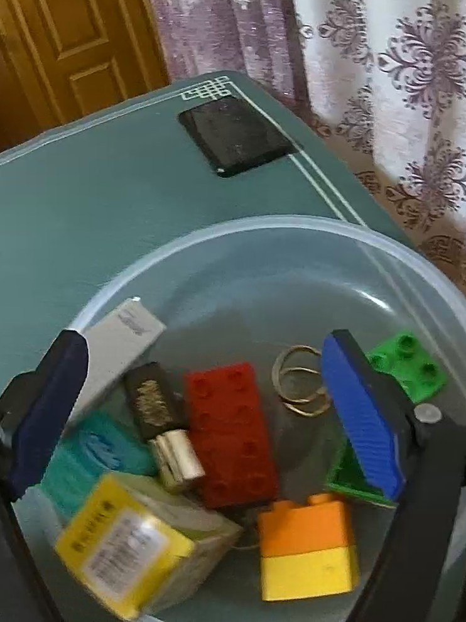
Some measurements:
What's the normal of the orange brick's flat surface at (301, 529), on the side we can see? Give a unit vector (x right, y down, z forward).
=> (-0.36, -0.59, -0.73)
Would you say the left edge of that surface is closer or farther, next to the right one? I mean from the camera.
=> farther
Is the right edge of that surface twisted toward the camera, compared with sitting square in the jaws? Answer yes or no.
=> yes
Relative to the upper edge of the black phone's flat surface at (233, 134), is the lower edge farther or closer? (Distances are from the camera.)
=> closer
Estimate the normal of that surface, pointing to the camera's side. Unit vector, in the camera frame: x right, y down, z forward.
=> (-0.20, -0.58, -0.79)
